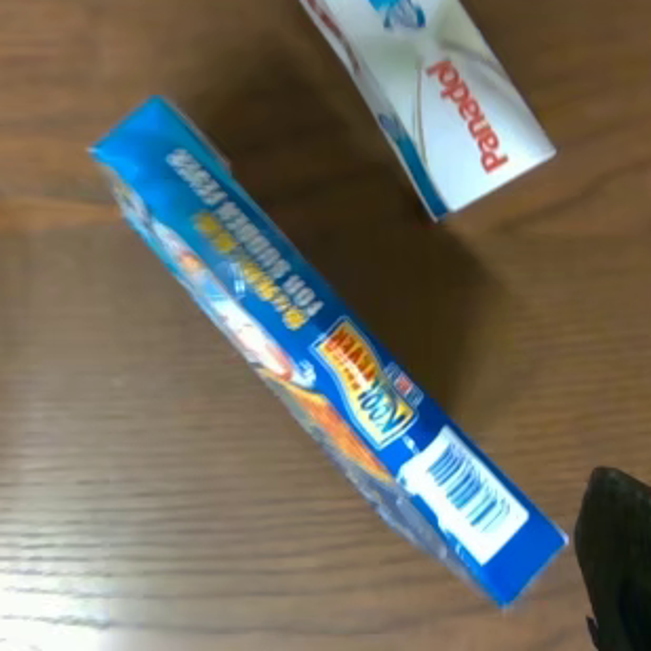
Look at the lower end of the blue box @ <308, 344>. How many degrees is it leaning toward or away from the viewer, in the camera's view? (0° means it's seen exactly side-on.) away by 9°
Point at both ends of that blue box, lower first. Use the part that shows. <519, 594> and <122, 123>
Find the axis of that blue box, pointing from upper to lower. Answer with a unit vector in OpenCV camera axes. (0.64, 0.76, 0.13)
